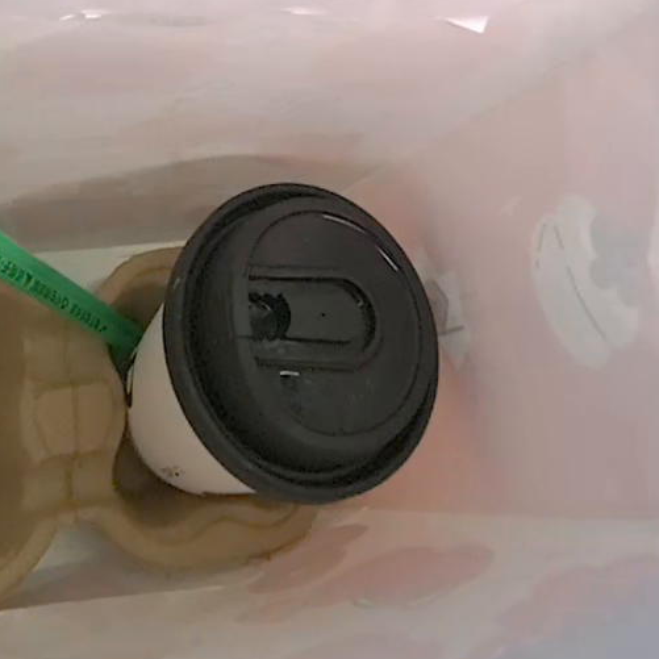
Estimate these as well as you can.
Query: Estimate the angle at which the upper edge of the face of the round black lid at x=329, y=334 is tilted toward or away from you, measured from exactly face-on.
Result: 16° away
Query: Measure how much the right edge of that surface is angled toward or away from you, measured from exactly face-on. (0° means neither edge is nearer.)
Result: 31° away
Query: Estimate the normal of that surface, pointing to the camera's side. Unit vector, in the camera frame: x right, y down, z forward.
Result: [0.51, -0.24, -0.83]
